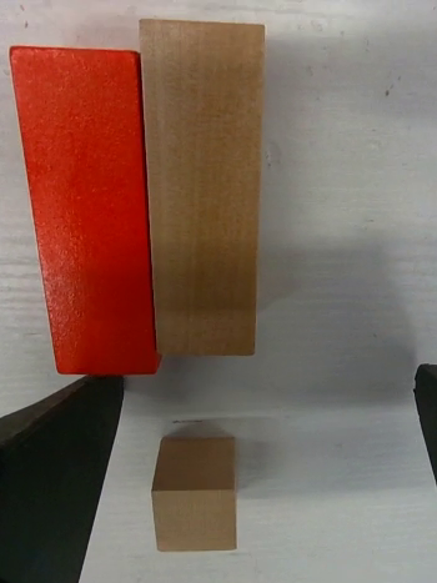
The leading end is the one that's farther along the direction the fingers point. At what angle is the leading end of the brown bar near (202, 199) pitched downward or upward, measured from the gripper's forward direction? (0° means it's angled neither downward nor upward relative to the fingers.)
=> 63° up
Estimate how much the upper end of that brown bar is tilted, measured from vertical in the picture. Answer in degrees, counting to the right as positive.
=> -2
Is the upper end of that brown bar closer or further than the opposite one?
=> closer
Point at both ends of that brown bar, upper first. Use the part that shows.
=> (195, 20) and (208, 356)
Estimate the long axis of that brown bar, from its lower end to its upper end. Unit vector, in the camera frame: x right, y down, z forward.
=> (-0.02, -0.93, -0.36)
